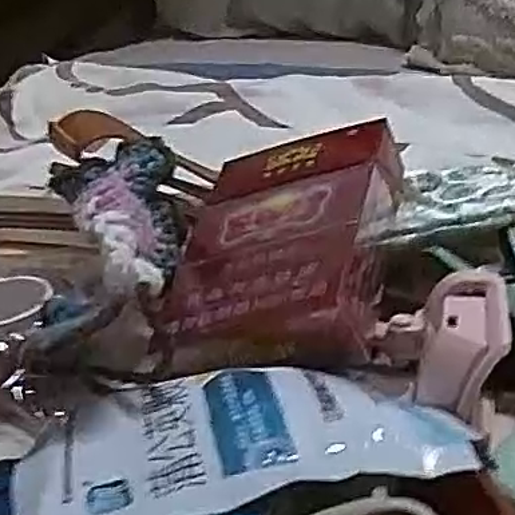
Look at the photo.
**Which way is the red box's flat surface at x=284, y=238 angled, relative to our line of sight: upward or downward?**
upward

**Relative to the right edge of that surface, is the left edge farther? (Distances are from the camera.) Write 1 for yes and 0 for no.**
1

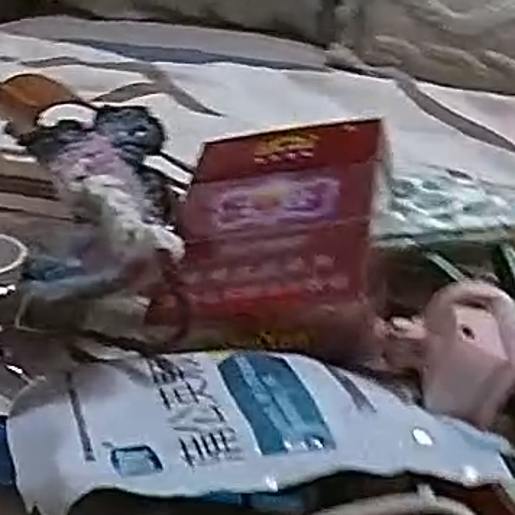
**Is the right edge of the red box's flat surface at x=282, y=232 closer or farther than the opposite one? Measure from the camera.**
closer

